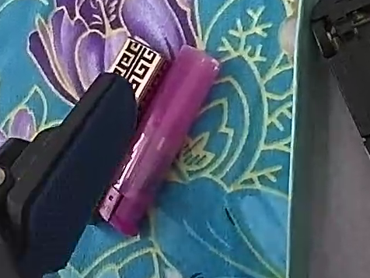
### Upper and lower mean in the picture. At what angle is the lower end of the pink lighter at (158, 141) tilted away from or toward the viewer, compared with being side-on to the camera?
2° away

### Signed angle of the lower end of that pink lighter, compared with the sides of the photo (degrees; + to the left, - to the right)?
26

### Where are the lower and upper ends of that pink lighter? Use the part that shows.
(117, 230) and (202, 51)

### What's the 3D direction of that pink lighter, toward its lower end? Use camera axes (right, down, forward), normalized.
[-0.44, 0.90, 0.00]

